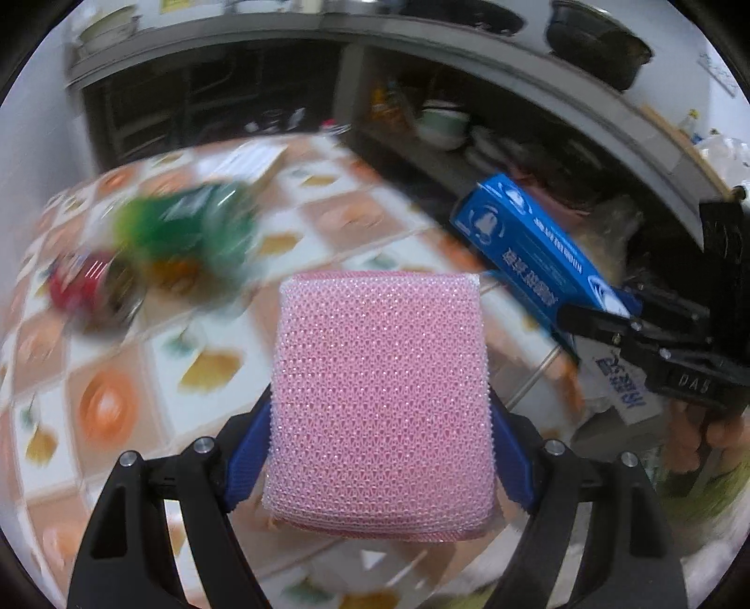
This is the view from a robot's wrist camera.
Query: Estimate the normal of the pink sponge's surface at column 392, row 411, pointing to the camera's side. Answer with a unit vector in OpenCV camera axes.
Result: x=0.00, y=-0.41, z=-0.91
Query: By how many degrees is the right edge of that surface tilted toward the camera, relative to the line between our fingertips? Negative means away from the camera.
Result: 1
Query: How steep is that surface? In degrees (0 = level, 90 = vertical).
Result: 17°
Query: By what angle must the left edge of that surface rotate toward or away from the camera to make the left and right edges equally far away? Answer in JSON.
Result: {"turn": "away", "degrees": 4}
